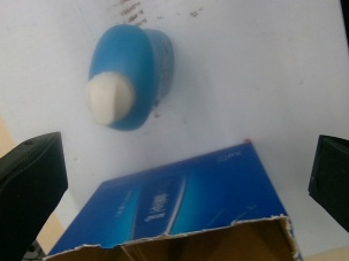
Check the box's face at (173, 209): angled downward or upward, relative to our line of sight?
Up
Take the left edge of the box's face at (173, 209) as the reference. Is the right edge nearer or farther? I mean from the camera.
Nearer
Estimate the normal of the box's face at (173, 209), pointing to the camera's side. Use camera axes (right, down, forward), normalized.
[-0.32, -0.90, -0.28]
